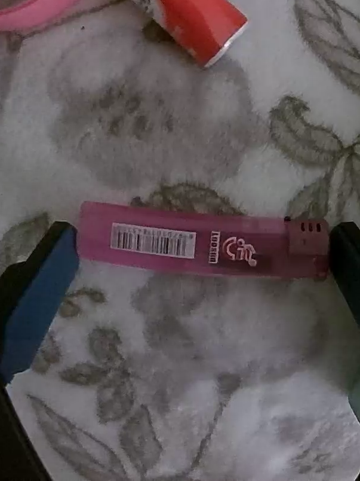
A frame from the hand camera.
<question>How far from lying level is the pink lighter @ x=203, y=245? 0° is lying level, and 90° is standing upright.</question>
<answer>0°</answer>
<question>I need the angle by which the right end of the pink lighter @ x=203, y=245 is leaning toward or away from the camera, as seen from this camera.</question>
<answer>2° toward the camera</answer>
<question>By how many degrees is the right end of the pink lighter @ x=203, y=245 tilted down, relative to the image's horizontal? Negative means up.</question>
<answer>6</answer>
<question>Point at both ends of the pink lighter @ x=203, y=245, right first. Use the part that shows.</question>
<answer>x=329, y=252 and x=77, y=228</answer>
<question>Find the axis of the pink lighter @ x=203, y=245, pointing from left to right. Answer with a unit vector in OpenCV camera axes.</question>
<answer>x=0.99, y=0.11, z=-0.10</answer>
